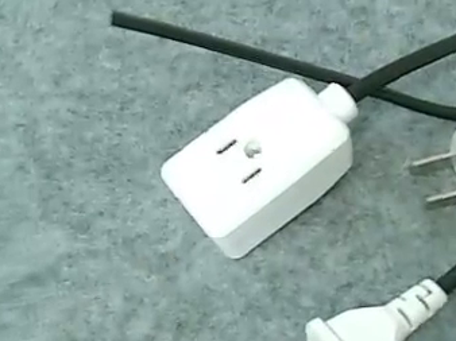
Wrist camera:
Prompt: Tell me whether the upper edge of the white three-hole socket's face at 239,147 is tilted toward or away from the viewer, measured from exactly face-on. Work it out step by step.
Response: Normal (right, down, forward): x=-0.21, y=-0.43, z=-0.88
Result: away

